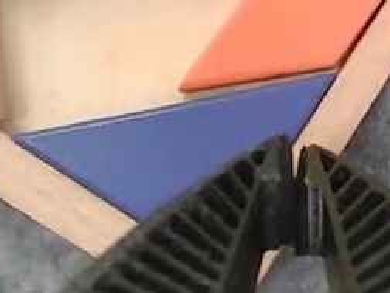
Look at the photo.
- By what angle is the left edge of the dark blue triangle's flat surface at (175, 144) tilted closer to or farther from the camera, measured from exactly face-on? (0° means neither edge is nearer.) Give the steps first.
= Normal (right, down, forward): x=-0.02, y=-0.07, z=-1.00
Result: 3 deg farther from the camera
